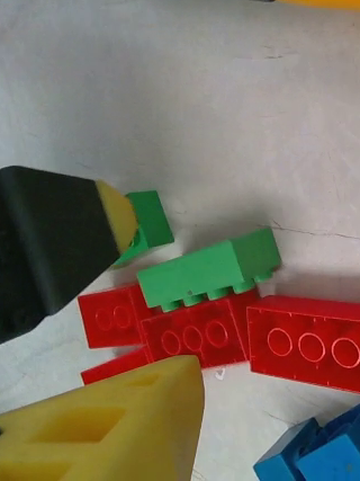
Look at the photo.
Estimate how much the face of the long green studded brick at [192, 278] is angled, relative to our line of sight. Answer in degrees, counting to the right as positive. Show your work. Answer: Normal (right, down, forward): x=-0.68, y=0.15, z=-0.71
Result: -43
